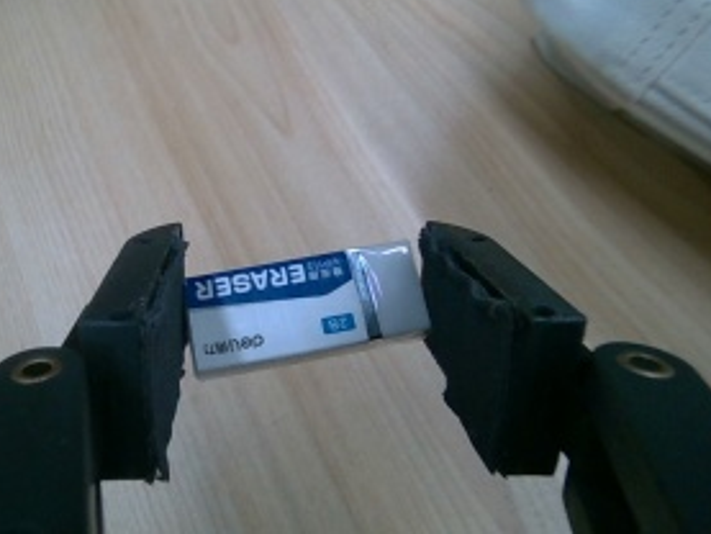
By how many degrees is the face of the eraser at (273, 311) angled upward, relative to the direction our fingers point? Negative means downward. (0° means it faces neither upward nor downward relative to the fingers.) 35
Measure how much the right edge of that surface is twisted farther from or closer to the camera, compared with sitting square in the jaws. Closer by 4 degrees
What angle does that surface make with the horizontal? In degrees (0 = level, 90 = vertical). 10 degrees
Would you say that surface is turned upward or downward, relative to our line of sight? Up
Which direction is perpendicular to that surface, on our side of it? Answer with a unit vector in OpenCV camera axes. (0.10, -0.23, -0.97)
